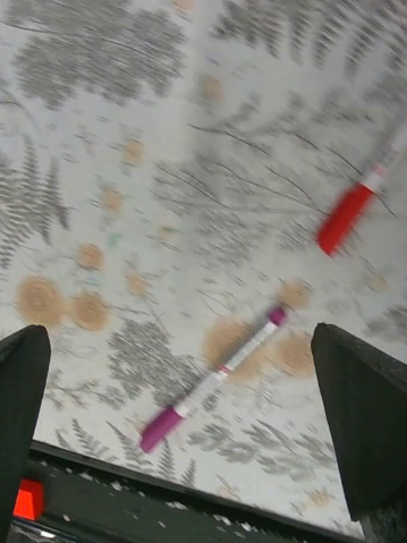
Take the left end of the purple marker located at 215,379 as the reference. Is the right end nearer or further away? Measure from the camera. nearer
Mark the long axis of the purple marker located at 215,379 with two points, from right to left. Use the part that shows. 287,312 and 140,447
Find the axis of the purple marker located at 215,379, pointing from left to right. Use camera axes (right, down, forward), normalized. x=0.65, y=-0.69, z=-0.31
